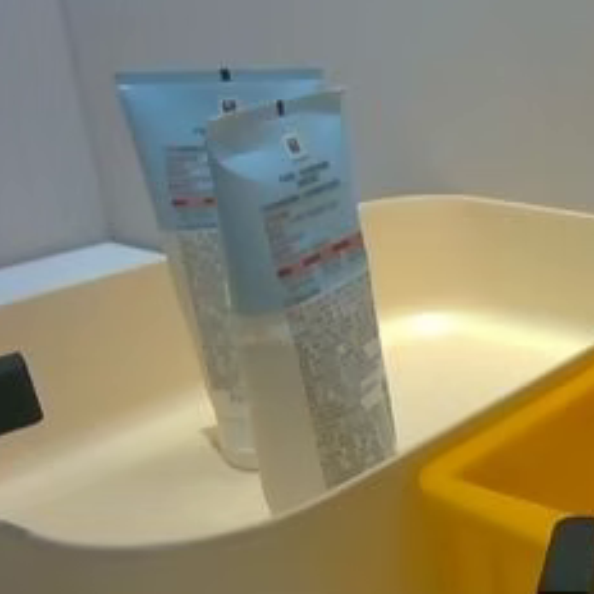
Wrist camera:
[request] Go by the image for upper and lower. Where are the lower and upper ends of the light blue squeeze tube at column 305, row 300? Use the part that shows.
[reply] column 330, row 503 and column 281, row 91
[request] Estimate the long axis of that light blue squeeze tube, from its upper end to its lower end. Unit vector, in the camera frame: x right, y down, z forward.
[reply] (0.10, 0.98, 0.14)
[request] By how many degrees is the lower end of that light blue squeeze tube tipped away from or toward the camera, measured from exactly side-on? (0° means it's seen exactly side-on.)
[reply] 9 degrees away.
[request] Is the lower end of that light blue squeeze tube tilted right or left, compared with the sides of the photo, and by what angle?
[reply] 7 degrees right.
